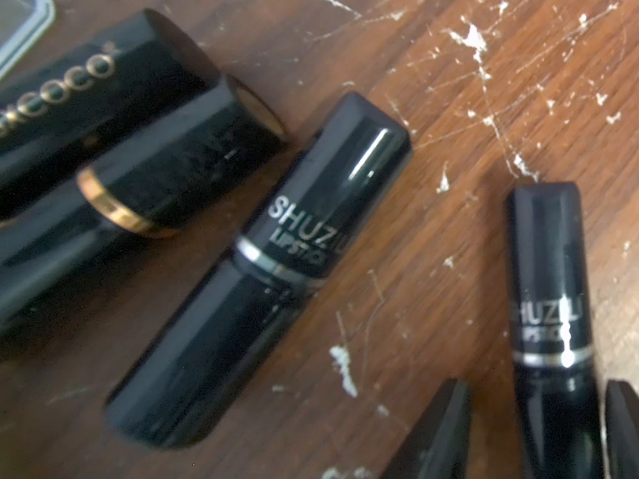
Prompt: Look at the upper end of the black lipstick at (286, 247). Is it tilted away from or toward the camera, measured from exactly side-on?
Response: toward

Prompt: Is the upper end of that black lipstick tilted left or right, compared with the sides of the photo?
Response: right

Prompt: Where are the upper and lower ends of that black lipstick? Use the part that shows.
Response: (389, 116) and (135, 440)

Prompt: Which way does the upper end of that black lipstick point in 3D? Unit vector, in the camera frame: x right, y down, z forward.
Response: [0.56, -0.78, -0.27]

